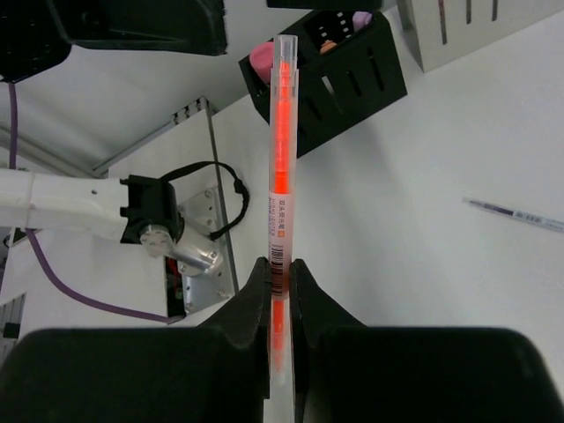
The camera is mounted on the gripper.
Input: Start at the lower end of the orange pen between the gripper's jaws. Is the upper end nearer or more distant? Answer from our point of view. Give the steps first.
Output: Ends: upper column 284, row 35; lower column 278, row 372
Axis, lower to upper (right, down, forward): (0.02, -0.95, -0.30)
Result: nearer
